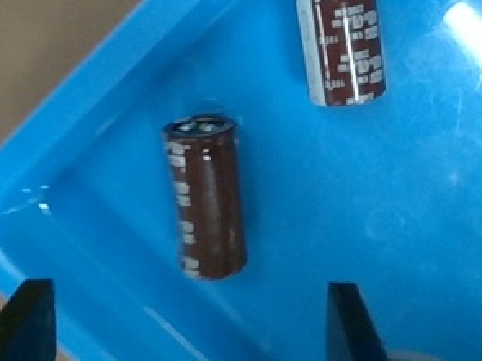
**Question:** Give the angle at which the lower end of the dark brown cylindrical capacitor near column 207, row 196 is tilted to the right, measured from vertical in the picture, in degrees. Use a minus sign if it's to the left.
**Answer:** 7

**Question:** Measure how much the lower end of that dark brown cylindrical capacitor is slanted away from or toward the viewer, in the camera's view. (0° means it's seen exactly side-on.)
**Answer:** Away by 23 degrees.

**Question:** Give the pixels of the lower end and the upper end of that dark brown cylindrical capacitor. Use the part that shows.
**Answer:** column 217, row 278 and column 198, row 116

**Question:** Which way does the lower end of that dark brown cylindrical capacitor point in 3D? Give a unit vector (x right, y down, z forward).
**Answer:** [0.10, 0.93, 0.36]

